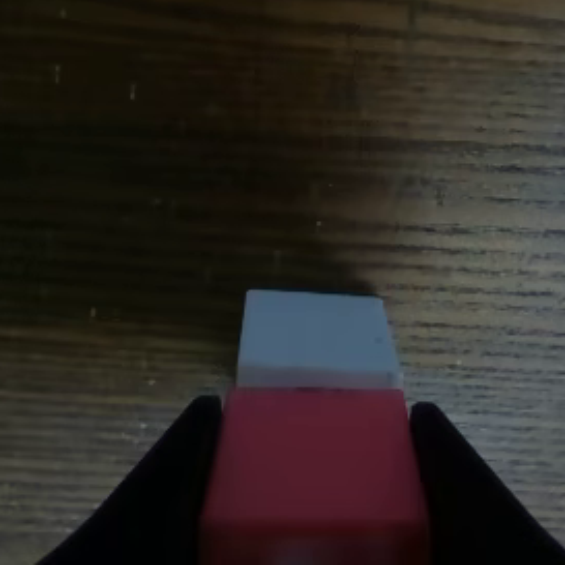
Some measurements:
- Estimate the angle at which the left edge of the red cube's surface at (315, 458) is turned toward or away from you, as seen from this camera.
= 4 degrees toward me
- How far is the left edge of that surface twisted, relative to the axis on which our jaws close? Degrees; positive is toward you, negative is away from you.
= 3
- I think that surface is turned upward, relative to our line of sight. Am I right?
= Yes
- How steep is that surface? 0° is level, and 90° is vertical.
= 87 degrees
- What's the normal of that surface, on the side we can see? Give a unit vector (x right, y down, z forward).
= [0.03, -0.89, -0.45]
